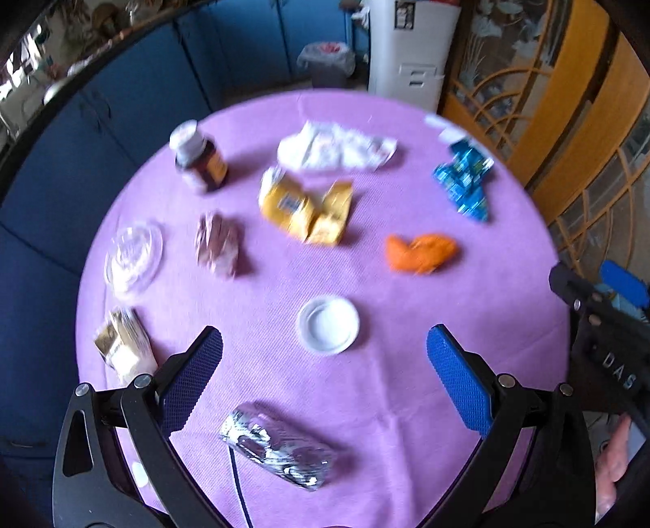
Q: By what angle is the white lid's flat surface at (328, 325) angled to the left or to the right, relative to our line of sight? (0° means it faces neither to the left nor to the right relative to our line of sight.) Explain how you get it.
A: Normal (right, down, forward): x=-0.08, y=-0.37, z=-0.92
Result: To the left by 4°
